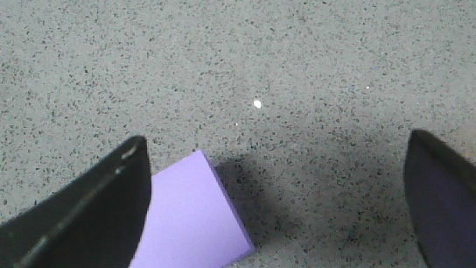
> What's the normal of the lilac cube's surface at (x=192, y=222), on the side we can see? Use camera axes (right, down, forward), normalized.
[-0.08, -0.23, -0.97]
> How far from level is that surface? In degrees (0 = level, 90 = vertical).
1 deg
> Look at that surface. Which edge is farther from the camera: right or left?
the left edge
